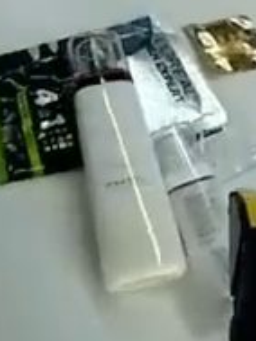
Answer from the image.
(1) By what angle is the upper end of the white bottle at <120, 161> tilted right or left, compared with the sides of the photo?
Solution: 13 degrees left
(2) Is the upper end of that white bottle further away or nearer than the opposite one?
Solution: further away
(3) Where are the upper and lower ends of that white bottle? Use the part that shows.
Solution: <91, 34> and <149, 286>
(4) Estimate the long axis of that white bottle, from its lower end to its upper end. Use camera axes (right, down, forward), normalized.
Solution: [-0.21, -0.88, 0.43]
